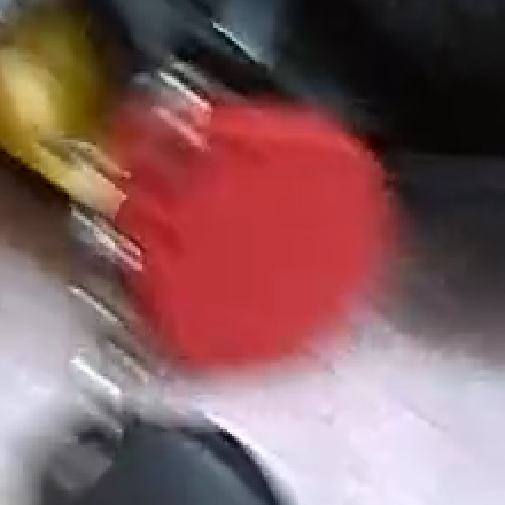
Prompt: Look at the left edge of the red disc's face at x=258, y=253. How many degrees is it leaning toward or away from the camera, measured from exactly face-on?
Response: toward by 20°

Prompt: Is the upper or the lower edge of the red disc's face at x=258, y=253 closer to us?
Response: upper

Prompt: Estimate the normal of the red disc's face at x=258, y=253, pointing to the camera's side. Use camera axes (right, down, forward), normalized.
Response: (0.32, 0.34, -0.88)

